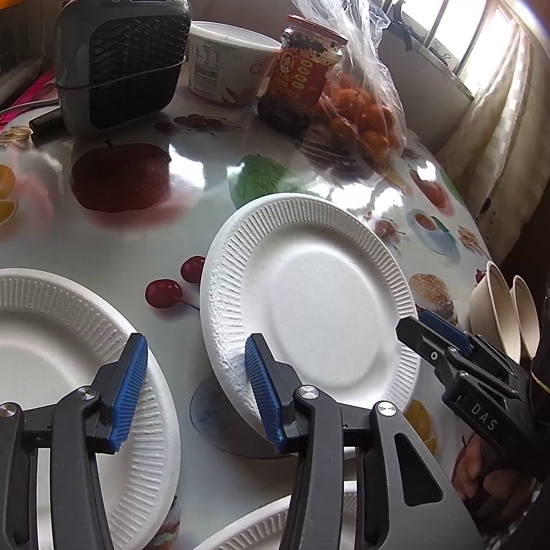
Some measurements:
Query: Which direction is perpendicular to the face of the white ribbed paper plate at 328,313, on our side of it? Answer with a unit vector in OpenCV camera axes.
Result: (0.45, -0.43, -0.78)
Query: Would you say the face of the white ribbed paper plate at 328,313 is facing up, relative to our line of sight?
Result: Yes
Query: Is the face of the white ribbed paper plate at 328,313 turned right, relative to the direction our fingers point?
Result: Yes
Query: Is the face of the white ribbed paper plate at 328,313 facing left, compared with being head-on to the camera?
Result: No
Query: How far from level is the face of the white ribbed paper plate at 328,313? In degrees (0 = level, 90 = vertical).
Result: 3°
